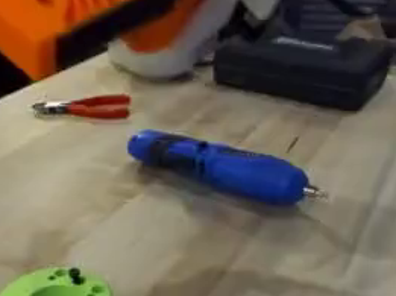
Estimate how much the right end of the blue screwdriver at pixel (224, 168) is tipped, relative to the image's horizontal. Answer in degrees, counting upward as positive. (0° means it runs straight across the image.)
-16

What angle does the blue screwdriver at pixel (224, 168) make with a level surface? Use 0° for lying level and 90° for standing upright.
1 degree

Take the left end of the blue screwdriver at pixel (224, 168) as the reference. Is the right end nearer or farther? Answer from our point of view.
nearer

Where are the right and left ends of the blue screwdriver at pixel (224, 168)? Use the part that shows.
(321, 196) and (128, 140)

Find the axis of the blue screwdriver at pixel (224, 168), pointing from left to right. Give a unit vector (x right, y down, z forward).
x=0.83, y=0.23, z=-0.51

